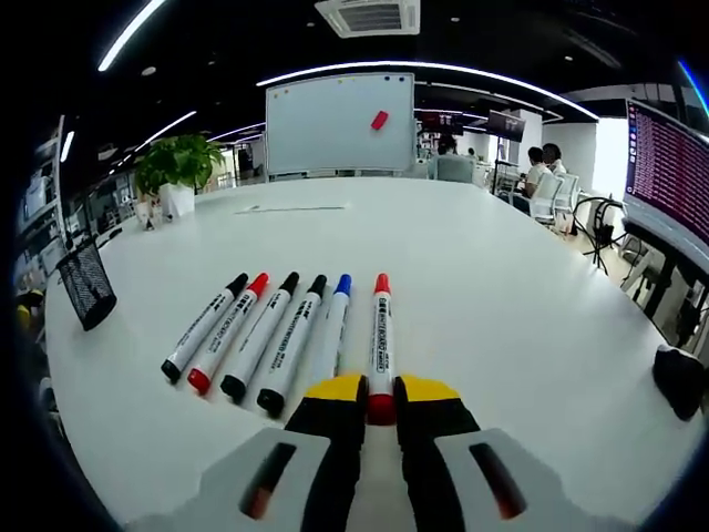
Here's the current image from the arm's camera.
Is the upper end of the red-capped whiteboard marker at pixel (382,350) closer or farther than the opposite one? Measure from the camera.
Farther.
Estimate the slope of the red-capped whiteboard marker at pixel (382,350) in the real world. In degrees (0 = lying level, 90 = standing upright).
3°.
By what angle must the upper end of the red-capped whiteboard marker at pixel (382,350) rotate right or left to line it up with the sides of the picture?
Turn it 1° left.
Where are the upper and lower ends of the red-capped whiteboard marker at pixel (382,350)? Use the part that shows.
(383,274) and (379,425)
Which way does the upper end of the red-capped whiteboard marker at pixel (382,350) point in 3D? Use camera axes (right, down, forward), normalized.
[0.12, -0.43, 0.89]
